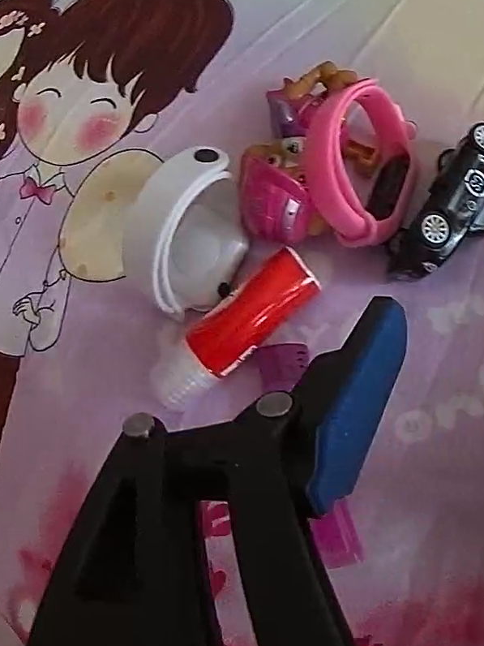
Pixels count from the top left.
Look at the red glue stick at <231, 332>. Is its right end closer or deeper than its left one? closer
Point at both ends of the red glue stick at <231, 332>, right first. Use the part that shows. <307, 267> and <158, 397>
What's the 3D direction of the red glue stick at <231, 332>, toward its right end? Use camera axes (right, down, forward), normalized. [0.77, -0.63, -0.12]
